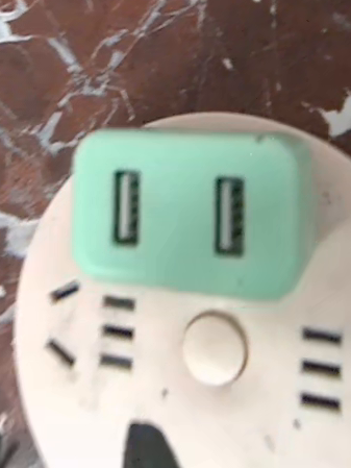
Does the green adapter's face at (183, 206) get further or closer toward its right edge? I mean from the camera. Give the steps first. Normal (right, down, forward): x=-0.23, y=0.11, z=-0.97
Result: closer
